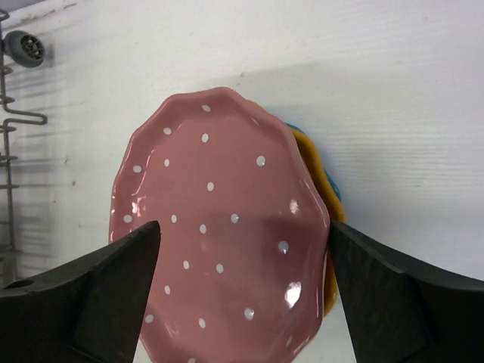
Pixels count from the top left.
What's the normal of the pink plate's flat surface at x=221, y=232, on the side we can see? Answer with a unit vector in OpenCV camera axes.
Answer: (-0.53, 0.01, -0.85)
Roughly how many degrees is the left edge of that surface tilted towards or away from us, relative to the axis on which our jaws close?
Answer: 32 degrees away
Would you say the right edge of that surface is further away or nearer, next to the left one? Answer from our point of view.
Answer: Nearer
